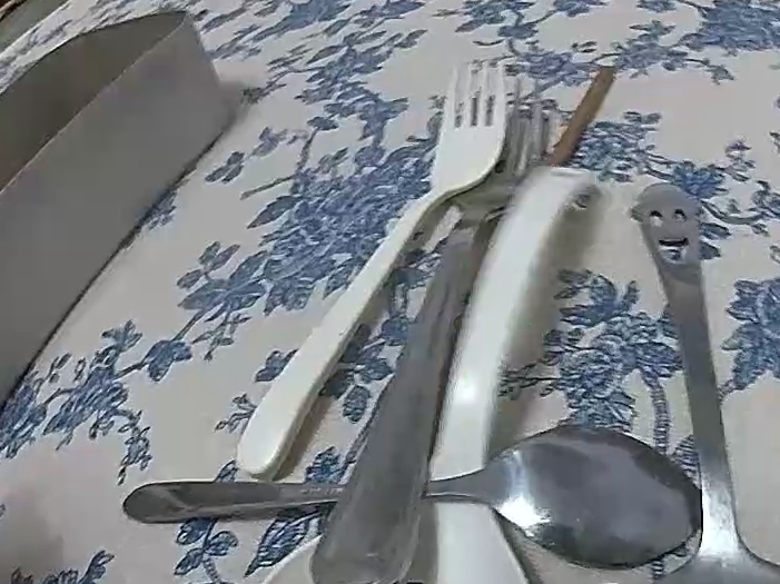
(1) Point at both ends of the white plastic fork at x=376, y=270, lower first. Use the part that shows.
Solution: x=244, y=473 and x=523, y=78
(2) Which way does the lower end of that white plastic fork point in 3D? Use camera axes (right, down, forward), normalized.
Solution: x=-0.46, y=0.69, z=-0.56
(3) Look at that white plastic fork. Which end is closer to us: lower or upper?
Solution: the lower end
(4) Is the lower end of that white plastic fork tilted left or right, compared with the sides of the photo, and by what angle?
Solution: left by 35 degrees
